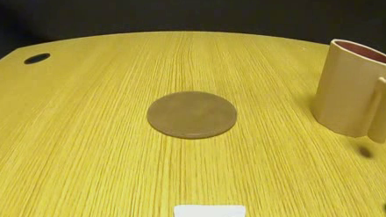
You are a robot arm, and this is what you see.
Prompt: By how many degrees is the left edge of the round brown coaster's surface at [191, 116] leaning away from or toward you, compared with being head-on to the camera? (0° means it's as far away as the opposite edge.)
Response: 0 degrees

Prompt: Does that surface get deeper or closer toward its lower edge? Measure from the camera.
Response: closer

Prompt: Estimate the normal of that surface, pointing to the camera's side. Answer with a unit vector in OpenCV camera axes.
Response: (0.01, -0.84, -0.54)

